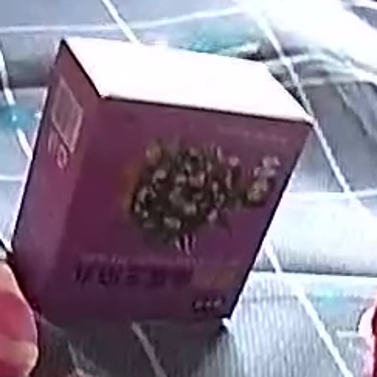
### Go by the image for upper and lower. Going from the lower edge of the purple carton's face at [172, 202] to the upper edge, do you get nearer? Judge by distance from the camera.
Yes.

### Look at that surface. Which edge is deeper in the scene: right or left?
Right.

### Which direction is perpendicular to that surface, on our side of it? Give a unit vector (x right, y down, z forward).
x=0.35, y=0.52, z=-0.78

